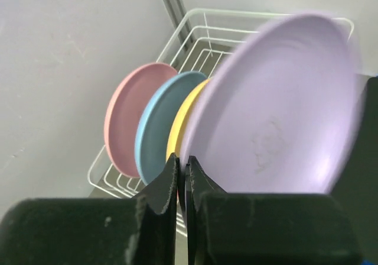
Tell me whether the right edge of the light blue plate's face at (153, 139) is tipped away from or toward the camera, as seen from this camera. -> away from the camera
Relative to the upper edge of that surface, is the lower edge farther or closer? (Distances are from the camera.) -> farther
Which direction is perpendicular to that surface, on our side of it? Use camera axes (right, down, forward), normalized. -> x=0.86, y=0.18, z=-0.48
